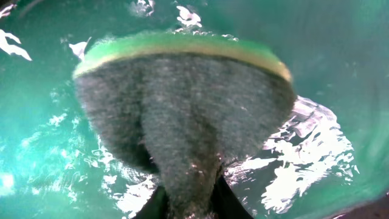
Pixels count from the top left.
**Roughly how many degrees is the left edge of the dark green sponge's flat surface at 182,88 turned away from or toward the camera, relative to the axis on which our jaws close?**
Toward by 4°

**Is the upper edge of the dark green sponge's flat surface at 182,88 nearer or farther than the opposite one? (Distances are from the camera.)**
Nearer

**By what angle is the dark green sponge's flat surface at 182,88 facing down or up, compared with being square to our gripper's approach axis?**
Down by 3°

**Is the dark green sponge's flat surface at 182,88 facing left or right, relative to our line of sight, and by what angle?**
Right by 1°

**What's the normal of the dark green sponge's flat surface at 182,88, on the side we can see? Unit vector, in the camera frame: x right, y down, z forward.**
x=0.06, y=0.48, z=-0.87

